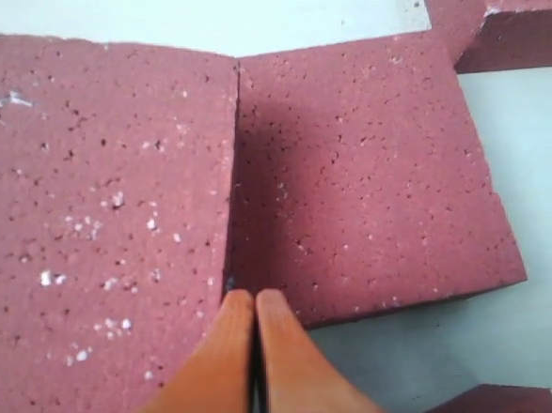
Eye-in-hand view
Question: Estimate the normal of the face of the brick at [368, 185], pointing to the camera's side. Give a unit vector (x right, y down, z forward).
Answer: (0.10, -0.31, -0.94)

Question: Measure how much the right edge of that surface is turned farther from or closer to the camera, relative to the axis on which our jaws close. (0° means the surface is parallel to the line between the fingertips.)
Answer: farther by 3 degrees

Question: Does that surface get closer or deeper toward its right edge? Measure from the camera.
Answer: deeper

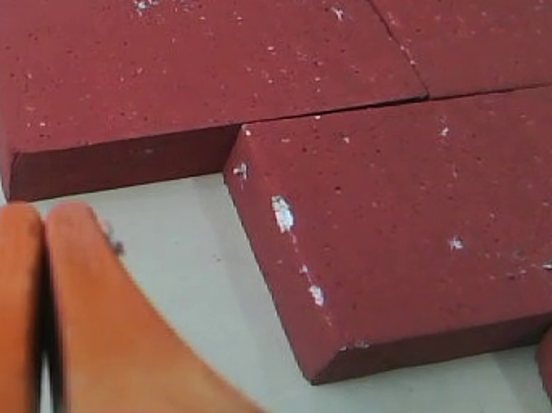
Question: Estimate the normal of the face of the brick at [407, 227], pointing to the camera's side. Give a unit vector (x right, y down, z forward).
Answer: (0.28, -0.50, -0.82)

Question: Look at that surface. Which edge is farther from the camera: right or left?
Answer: right

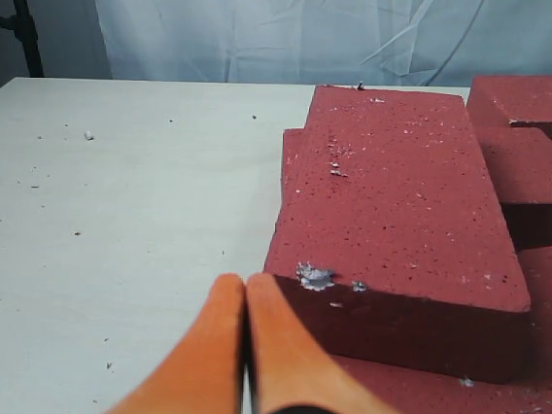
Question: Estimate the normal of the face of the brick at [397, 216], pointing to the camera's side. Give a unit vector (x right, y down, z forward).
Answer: (0.02, -0.80, -0.60)

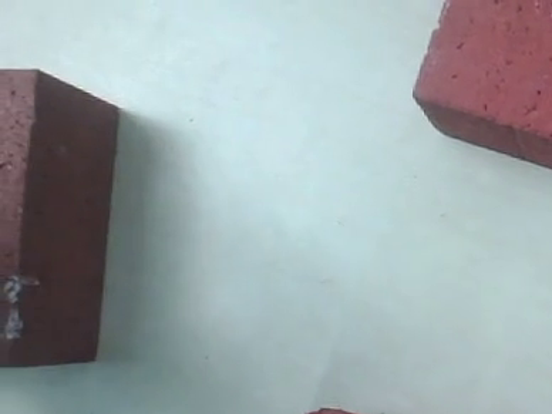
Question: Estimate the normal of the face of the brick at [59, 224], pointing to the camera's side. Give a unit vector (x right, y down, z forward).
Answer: (0.90, 0.04, -0.43)

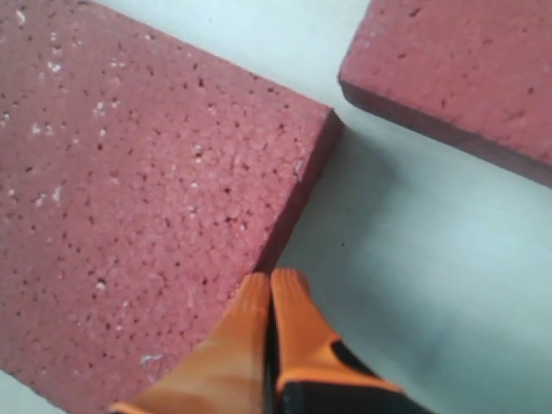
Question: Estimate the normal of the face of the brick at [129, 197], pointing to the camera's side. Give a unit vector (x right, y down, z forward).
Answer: (-0.22, 0.08, -0.97)

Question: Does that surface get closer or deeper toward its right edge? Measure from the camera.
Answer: closer

